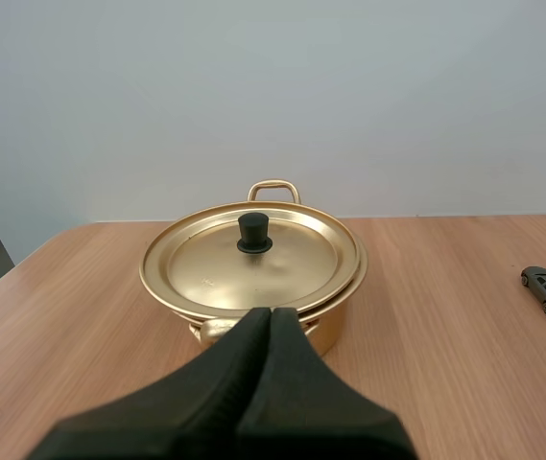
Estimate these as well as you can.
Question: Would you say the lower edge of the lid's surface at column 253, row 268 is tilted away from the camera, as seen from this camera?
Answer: no

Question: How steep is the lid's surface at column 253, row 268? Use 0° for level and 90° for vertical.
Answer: 2°

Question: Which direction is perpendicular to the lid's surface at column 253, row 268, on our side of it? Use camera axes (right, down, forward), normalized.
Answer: x=-0.05, y=-0.88, z=-0.47

